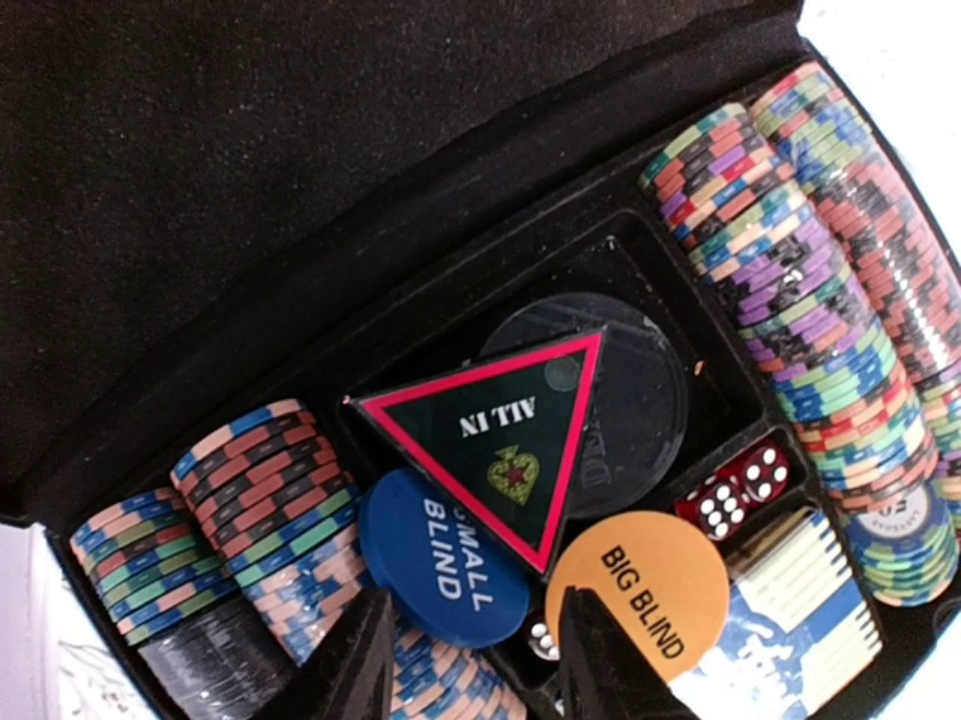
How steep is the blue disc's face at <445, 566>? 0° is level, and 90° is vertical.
47°

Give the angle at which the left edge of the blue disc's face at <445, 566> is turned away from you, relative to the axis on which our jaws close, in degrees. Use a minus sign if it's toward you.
-33

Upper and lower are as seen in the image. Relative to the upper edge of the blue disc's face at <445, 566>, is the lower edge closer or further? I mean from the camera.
closer

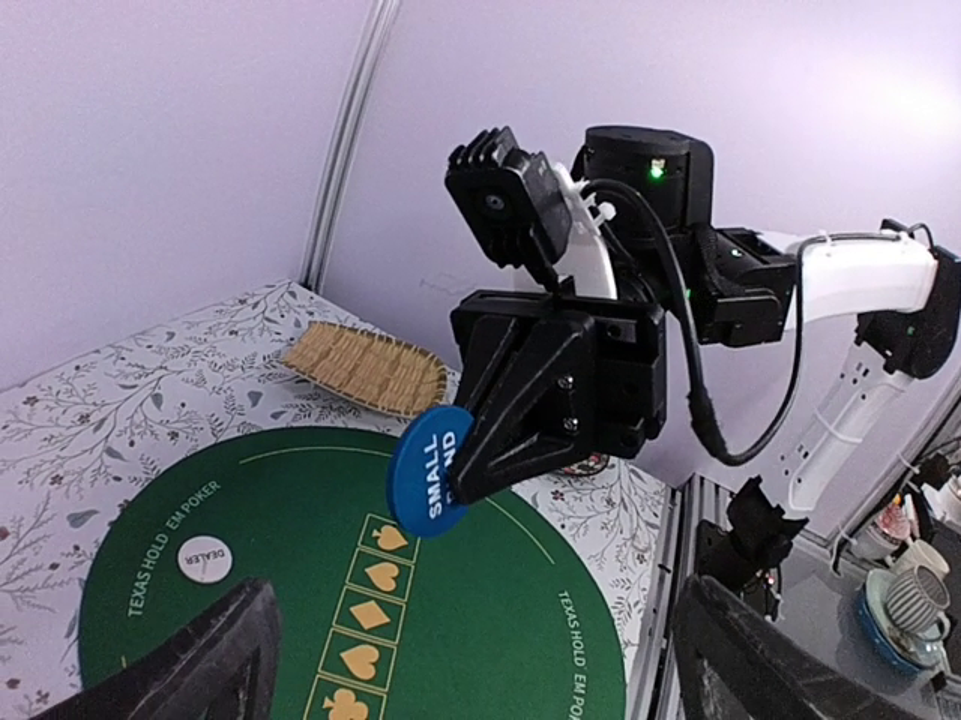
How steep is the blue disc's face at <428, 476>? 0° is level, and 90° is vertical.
63°

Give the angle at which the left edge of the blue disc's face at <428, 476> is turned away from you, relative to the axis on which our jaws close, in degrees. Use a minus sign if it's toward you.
-52

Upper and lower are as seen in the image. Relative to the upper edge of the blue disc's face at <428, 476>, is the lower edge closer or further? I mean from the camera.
further

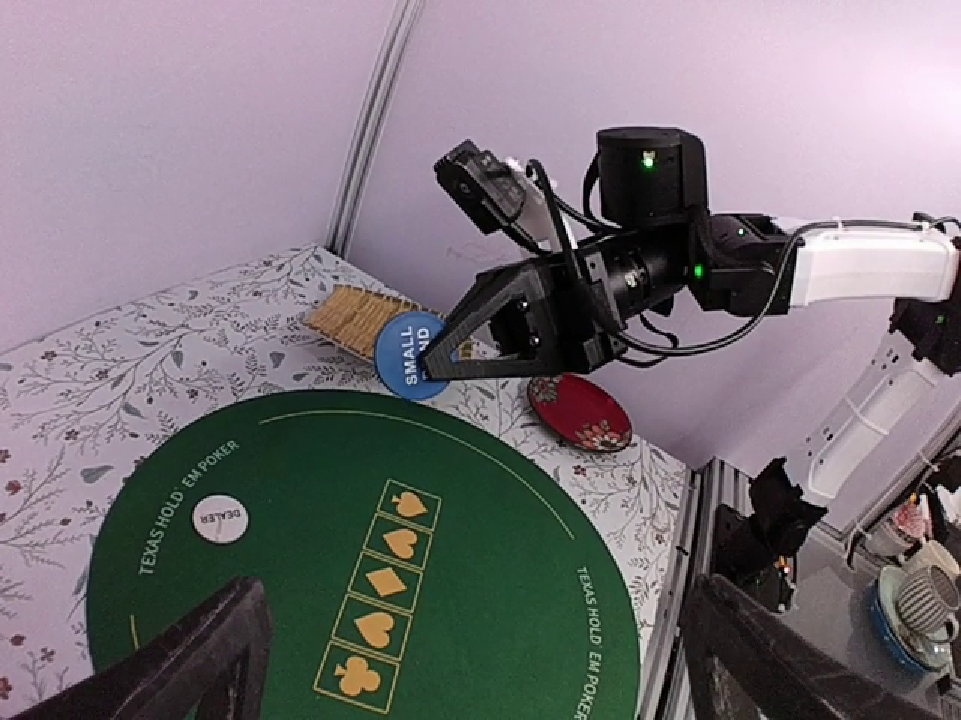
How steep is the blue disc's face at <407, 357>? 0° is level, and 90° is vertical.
53°

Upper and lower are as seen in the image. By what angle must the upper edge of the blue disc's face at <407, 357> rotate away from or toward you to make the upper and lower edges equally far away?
turn it away from me by 1°

